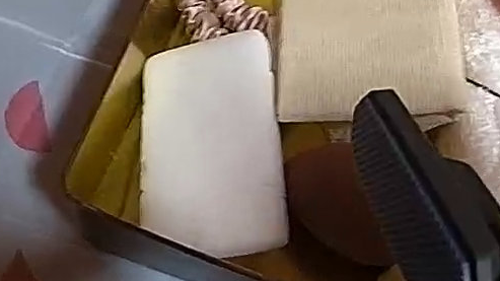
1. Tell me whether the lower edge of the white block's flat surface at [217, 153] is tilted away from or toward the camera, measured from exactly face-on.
toward the camera
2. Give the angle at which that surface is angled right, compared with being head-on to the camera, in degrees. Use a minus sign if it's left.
-11
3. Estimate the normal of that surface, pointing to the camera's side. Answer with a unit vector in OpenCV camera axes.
[-0.14, -0.35, -0.93]
